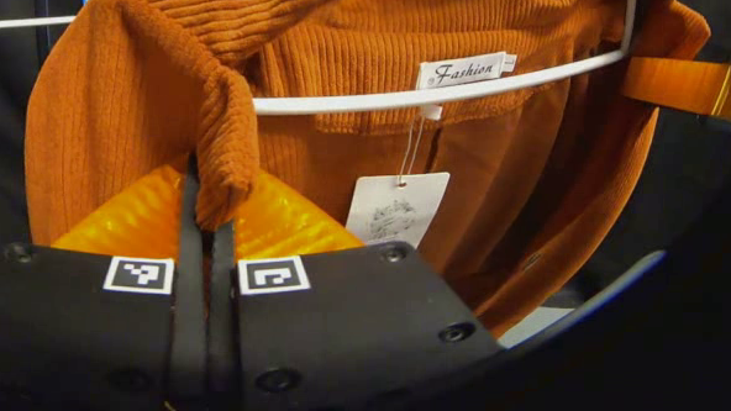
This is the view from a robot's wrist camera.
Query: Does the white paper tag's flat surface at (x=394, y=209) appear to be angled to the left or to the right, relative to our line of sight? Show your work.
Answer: Normal (right, down, forward): [0.36, 0.51, -0.78]
Result: right
